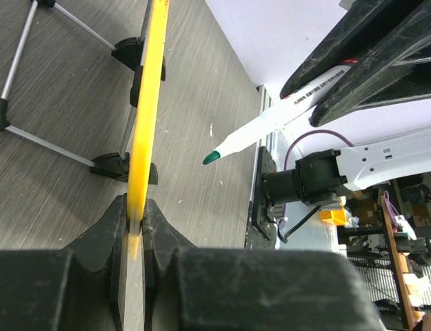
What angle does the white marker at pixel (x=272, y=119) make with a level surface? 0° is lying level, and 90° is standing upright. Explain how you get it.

Ends: right (x=358, y=62); left (x=204, y=164)
Axis, left to right (right, down, forward): x=0.77, y=-0.53, z=0.37
Up: x=0.86, y=-0.24, z=-0.46
Result: 38 degrees

